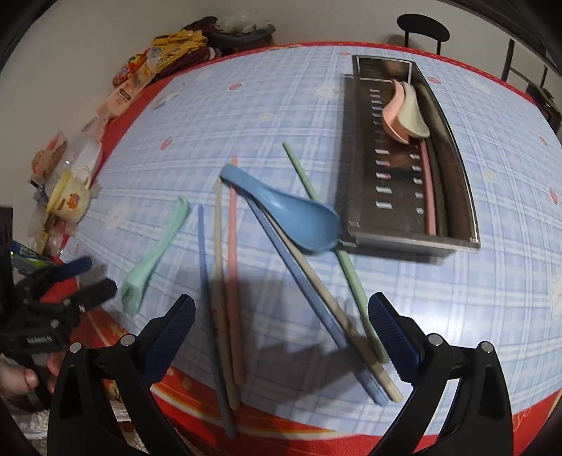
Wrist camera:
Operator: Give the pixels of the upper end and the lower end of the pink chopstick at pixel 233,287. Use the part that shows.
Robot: 233,187 and 240,385
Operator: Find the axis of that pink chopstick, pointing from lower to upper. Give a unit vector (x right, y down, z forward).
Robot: [-0.10, -0.89, 0.45]
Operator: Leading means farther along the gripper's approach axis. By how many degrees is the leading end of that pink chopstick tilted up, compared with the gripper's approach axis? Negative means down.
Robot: 50
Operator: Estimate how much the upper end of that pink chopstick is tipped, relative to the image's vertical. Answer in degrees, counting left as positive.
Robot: 2
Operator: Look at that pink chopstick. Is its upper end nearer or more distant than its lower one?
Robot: More distant
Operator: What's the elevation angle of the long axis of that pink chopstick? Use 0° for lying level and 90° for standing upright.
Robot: 1 deg
